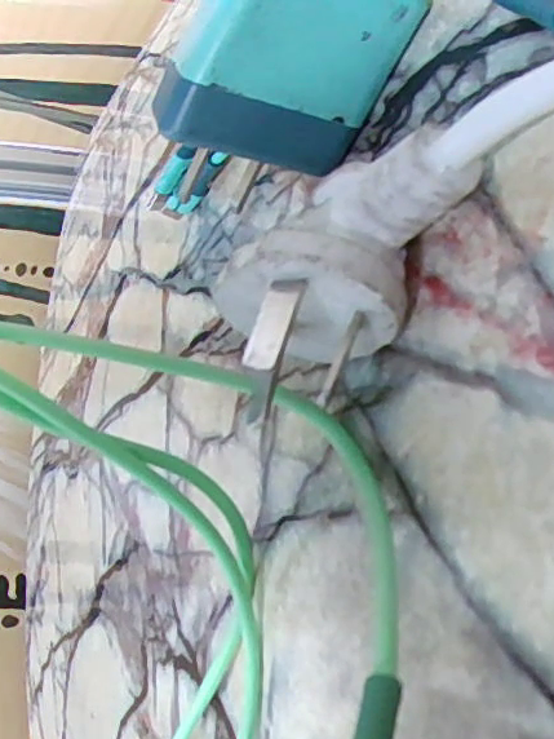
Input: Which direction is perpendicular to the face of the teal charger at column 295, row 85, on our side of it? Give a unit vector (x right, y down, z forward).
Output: [0.28, 0.57, -0.78]
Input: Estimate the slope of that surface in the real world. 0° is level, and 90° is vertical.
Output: 88°.
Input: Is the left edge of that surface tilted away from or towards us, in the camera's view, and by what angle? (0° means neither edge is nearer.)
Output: Towards by 16°.
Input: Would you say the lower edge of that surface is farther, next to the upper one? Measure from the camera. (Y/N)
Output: Y
